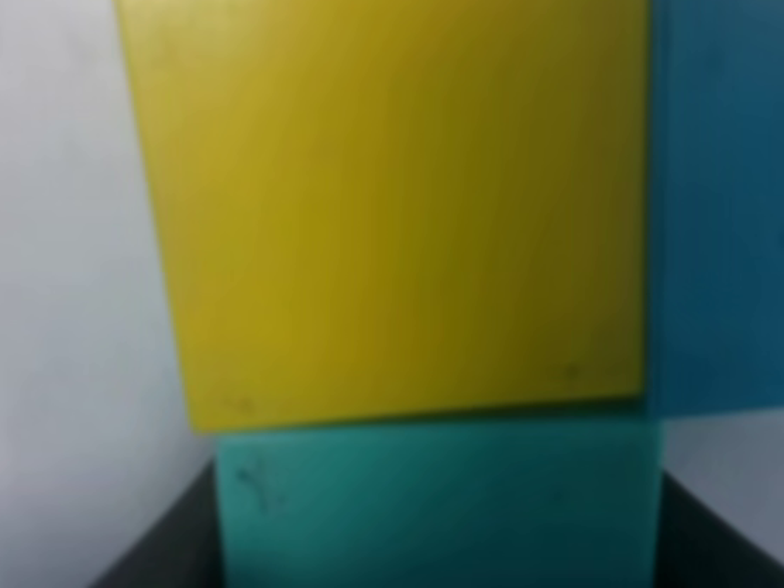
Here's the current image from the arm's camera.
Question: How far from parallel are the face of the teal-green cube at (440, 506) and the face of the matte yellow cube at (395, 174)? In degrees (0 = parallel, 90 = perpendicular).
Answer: 2°

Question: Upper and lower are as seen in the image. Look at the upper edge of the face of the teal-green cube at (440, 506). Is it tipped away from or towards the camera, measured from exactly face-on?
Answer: towards

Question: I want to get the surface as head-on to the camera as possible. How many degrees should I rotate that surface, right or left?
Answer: turn it left by 4°

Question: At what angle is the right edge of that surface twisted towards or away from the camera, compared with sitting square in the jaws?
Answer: towards by 1°

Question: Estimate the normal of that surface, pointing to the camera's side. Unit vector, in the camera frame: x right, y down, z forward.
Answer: x=0.02, y=0.33, z=-0.94

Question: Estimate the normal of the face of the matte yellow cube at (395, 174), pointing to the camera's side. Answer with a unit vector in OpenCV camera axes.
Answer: x=0.04, y=0.35, z=-0.93

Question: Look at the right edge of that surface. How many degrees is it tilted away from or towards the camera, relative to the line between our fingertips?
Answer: 0°

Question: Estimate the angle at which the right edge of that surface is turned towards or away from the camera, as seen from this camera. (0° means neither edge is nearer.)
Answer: away by 3°

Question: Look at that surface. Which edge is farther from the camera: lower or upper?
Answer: lower

